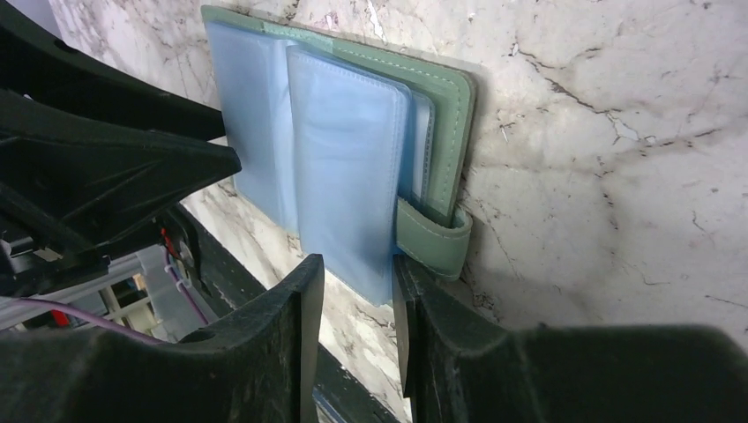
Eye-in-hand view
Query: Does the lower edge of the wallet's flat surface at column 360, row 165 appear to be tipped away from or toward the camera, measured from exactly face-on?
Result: Away
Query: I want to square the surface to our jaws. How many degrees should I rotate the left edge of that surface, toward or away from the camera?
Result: Turn it 42° toward the camera
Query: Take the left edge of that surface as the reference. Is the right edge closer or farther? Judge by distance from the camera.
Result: Closer
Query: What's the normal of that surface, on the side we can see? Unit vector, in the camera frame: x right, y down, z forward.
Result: (-0.67, 0.35, -0.65)
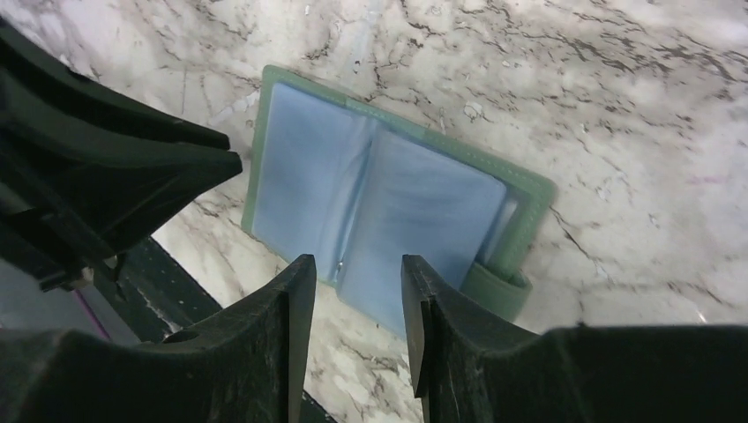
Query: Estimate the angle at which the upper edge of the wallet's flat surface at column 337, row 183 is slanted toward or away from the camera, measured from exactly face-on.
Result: 9° toward
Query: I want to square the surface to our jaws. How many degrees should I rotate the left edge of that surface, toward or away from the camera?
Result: Turn it 34° toward the camera
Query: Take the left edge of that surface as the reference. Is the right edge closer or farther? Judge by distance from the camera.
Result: Closer
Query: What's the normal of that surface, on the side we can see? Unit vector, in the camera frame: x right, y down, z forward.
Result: (-0.56, 0.18, -0.81)
